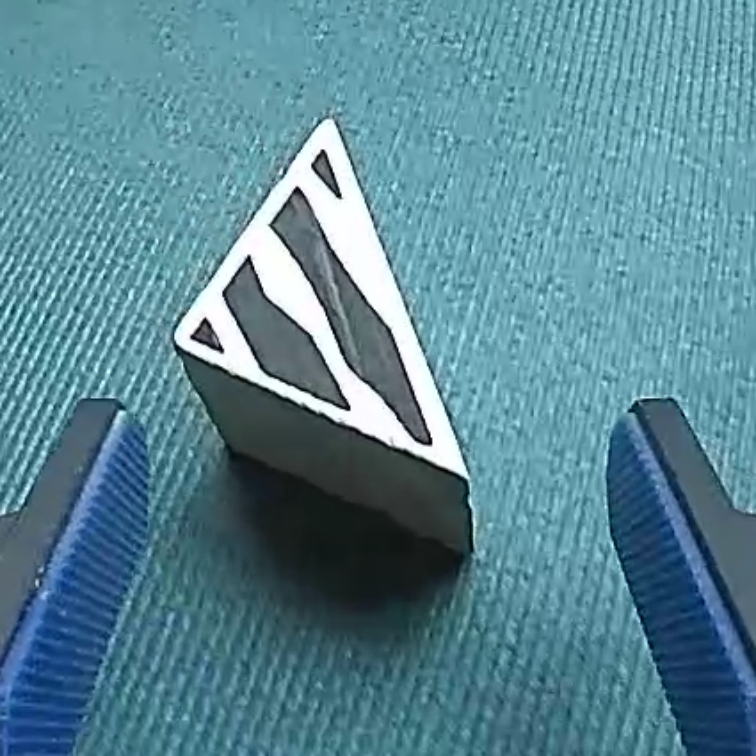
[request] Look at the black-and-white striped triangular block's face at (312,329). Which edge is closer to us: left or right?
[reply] right
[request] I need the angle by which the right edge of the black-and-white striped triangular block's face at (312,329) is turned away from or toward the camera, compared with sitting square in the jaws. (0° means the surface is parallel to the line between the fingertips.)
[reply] 6 degrees toward
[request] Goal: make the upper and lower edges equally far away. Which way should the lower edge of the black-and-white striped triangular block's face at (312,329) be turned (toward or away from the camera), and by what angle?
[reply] turn it 30 degrees away from the camera
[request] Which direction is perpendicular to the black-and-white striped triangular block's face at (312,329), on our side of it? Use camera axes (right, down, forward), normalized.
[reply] (-0.10, -0.45, -0.89)
